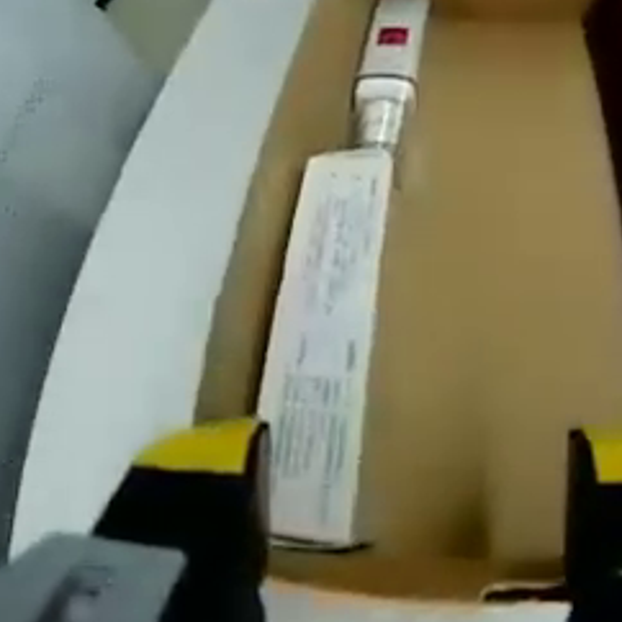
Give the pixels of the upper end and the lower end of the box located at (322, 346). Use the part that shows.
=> (349, 146) and (304, 545)
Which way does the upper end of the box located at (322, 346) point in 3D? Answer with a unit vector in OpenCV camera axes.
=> [0.13, -0.92, 0.37]
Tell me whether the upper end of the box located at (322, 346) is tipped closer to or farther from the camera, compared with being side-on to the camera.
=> Farther
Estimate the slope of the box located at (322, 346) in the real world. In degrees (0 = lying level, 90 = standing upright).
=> 0 deg
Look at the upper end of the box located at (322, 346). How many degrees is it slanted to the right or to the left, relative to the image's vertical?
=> Right by 6 deg
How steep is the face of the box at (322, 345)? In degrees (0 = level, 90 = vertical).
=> 1 deg
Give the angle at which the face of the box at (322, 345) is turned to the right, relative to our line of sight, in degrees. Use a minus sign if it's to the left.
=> -12
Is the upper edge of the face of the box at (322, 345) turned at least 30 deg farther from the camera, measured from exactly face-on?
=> No
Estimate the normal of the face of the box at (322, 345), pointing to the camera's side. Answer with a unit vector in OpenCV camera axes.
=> [-0.22, -0.39, -0.89]
